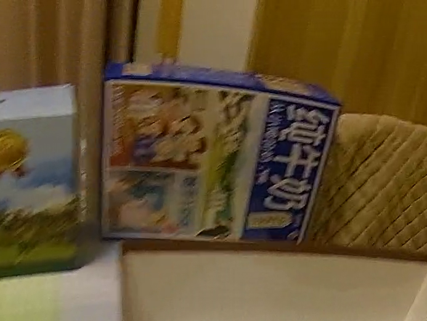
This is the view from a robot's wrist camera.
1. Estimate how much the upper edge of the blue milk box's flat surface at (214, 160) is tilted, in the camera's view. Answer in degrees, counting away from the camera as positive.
-22
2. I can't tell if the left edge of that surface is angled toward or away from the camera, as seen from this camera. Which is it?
toward
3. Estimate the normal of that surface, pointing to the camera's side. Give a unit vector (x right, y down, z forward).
(0.13, 0.37, -0.92)
